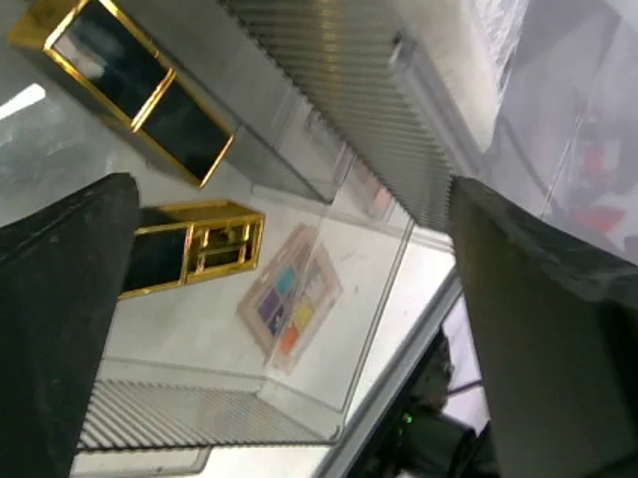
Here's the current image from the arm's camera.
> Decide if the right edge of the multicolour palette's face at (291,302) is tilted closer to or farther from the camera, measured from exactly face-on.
Farther.
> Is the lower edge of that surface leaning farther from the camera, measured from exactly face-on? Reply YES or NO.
YES
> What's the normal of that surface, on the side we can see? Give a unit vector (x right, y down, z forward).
[0.81, 0.25, -0.54]
